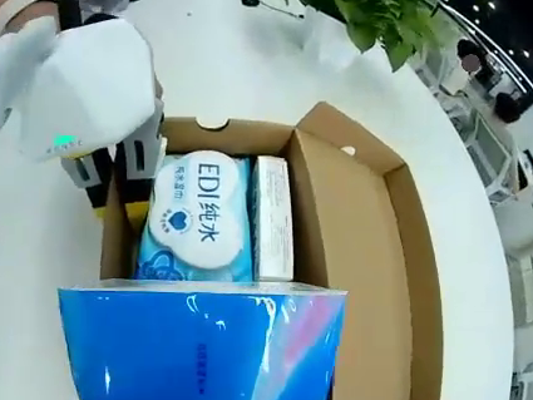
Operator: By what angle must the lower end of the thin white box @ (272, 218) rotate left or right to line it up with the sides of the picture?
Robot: Turn it 2° left.
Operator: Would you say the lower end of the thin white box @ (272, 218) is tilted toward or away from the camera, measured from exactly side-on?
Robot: Toward.
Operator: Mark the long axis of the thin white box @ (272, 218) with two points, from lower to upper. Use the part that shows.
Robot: (273, 280) and (269, 155)
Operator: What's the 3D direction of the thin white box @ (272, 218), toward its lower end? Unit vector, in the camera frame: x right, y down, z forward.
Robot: x=0.01, y=0.86, z=-0.52
